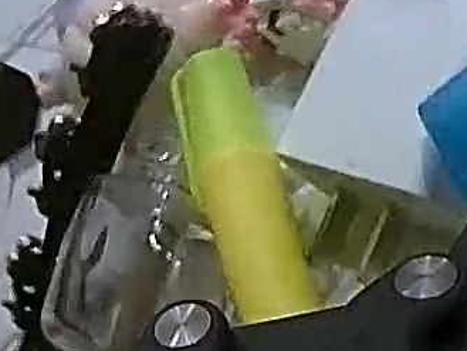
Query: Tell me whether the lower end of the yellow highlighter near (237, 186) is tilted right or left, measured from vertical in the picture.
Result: right
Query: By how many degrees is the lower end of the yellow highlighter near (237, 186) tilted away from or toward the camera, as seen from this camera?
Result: 38° toward the camera
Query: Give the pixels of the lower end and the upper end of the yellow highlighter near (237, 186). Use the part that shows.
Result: (279, 320) and (205, 49)
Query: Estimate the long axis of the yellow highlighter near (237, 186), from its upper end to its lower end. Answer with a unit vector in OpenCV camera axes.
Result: [0.19, 0.77, -0.61]
